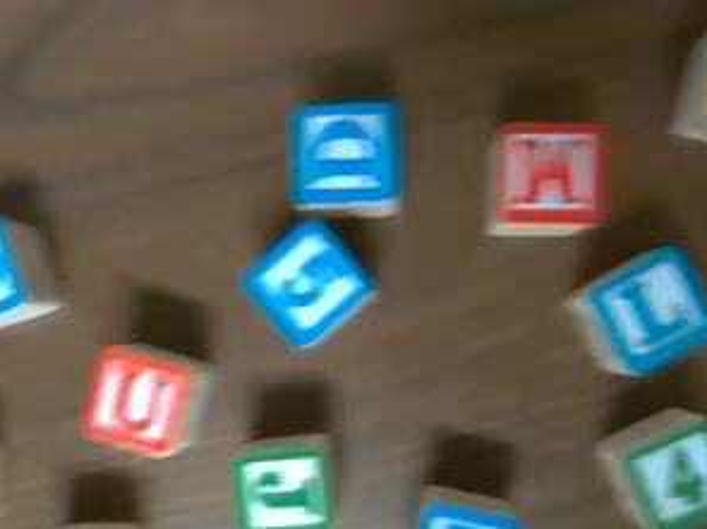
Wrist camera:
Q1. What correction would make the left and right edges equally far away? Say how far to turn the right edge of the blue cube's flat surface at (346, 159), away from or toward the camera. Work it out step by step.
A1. Normal (right, down, forward): x=-0.06, y=-0.11, z=-0.99
Result: turn it away from the camera by 4°

